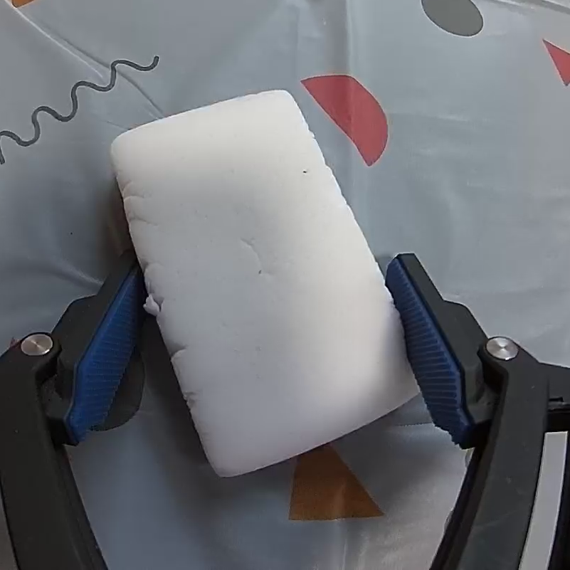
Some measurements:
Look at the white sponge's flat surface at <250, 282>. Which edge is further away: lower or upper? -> upper
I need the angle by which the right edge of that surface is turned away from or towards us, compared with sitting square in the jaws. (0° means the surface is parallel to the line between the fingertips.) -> 3 deg away
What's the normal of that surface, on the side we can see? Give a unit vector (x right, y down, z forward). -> (0.10, -0.16, -0.98)
